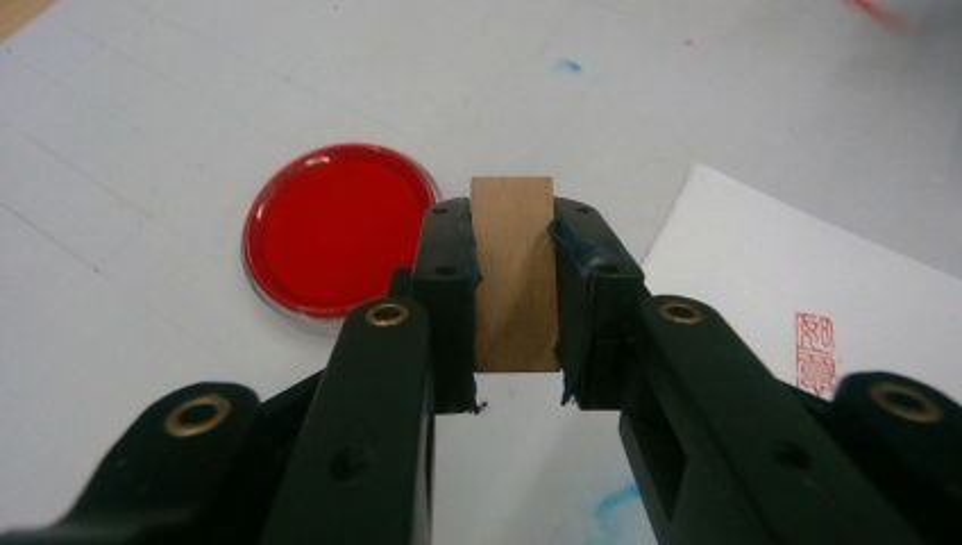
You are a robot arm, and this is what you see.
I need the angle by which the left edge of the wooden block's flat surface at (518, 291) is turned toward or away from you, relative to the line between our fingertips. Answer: 0 degrees
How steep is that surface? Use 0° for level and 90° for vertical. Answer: 23 degrees
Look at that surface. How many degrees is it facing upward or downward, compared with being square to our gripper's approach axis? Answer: up by 18 degrees
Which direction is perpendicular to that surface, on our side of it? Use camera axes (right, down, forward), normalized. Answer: (0.00, -0.01, -1.00)
